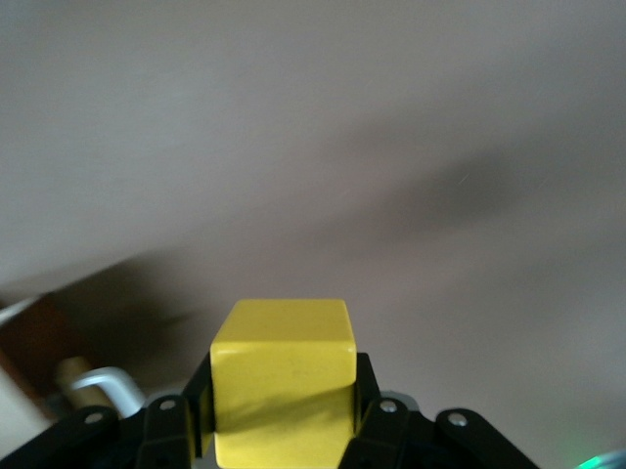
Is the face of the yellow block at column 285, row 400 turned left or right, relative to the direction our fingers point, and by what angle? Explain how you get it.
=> Normal (right, down, forward): (-0.03, 0.10, -0.99)
Fingers: (0.00, -0.11, 0.99)
Result: left by 2 degrees
